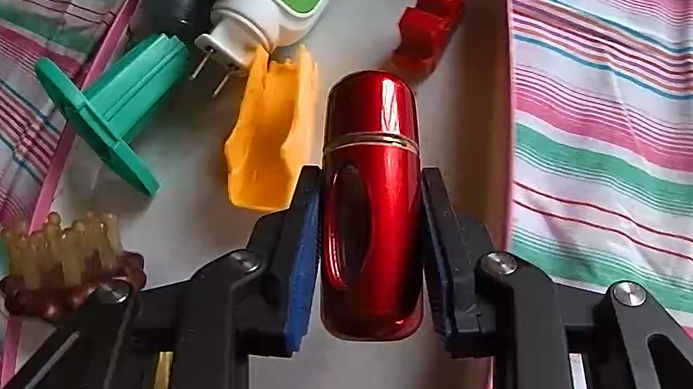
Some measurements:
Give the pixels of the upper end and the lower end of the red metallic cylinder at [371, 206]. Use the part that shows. [369, 70] and [373, 340]
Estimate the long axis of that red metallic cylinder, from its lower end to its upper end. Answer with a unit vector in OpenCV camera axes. (0.00, -0.99, 0.17)
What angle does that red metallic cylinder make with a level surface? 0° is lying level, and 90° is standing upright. 7°.
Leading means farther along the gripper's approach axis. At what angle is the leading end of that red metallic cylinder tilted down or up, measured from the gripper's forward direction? Up by 48°.
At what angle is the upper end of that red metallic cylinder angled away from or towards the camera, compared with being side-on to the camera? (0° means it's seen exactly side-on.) Away from the camera by 9°.
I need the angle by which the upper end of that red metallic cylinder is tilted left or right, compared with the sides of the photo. Left by 1°.
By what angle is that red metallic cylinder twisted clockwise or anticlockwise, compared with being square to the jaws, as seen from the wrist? Anticlockwise by 1°.
